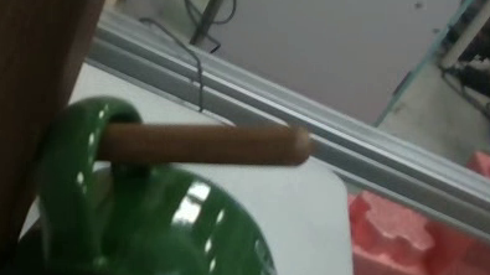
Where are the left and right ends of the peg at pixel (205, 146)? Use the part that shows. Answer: (101, 146) and (313, 147)
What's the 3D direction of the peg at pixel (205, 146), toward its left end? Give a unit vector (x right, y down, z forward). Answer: x=-0.97, y=-0.01, z=0.23
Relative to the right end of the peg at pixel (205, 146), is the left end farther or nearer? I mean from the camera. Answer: farther
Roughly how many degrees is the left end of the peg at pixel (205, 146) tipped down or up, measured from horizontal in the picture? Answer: 0 degrees
